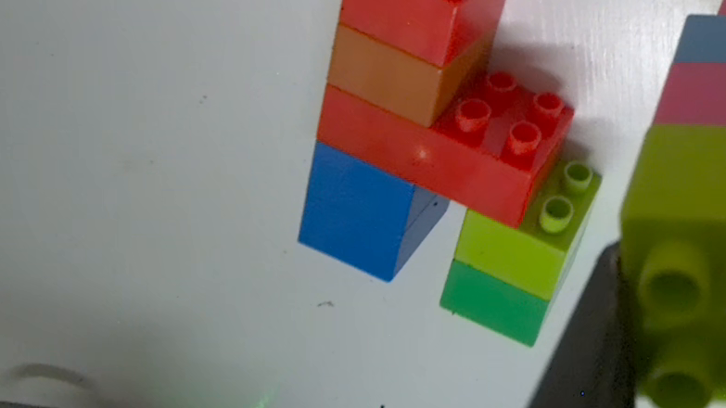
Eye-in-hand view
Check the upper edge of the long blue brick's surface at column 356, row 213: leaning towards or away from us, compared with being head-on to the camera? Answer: Towards us.
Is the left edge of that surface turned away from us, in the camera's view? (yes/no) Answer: Yes.
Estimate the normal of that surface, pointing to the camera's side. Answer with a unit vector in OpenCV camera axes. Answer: (-0.50, 0.56, -0.66)
